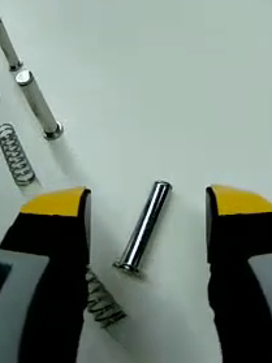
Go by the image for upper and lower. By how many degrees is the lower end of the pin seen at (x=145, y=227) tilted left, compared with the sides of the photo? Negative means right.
23
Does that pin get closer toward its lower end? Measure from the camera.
Yep.
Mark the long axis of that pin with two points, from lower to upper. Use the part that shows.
(x=125, y=272) and (x=164, y=181)
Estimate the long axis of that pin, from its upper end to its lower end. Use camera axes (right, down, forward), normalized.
[-0.38, 0.83, -0.42]
